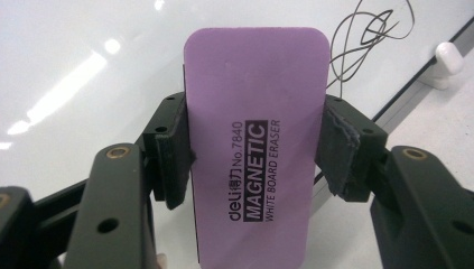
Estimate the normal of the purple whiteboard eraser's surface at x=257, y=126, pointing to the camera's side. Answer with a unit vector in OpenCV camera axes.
x=0.03, y=0.25, z=-0.97
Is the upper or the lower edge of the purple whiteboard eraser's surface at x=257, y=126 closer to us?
the upper edge
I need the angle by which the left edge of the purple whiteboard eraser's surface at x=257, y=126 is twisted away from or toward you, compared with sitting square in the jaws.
2 degrees toward me
